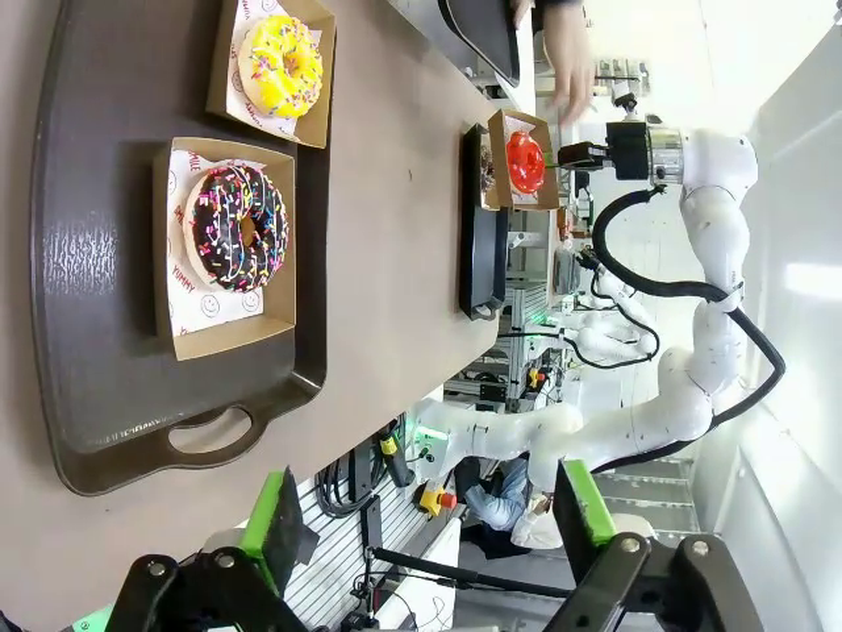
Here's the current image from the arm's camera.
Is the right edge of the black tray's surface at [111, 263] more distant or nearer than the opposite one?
More distant
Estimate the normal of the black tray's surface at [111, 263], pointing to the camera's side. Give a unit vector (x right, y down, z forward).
[0.91, 0.08, -0.40]
